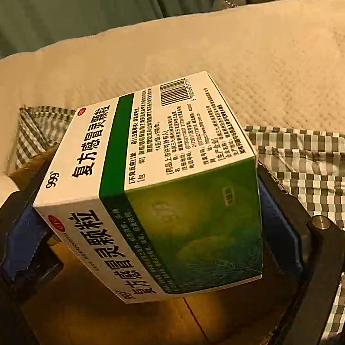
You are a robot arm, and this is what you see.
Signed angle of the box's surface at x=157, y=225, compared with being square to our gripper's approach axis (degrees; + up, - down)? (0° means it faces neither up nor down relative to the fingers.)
-8
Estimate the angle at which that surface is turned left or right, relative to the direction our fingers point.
Left by 1°
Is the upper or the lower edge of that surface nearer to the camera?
The upper edge
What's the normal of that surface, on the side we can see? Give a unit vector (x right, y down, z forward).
(0.04, 0.63, -0.77)
